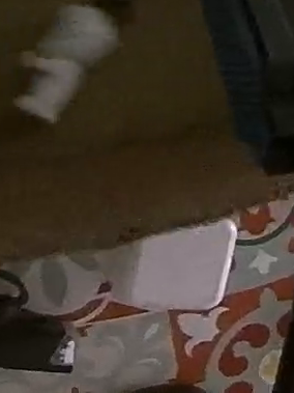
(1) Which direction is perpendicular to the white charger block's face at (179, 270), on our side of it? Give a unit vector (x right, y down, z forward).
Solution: [0.24, 0.17, -0.96]
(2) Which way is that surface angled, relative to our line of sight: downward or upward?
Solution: Downward
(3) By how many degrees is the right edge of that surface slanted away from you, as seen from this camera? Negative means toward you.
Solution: 18
